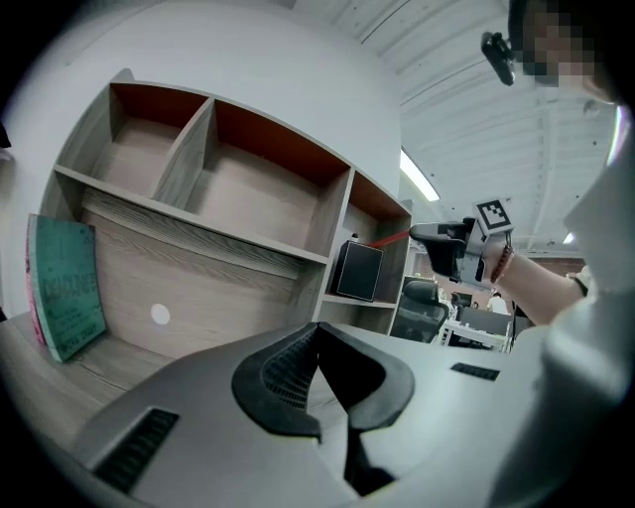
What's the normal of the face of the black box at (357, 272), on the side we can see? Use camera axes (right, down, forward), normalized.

[0.03, -0.10, -0.99]

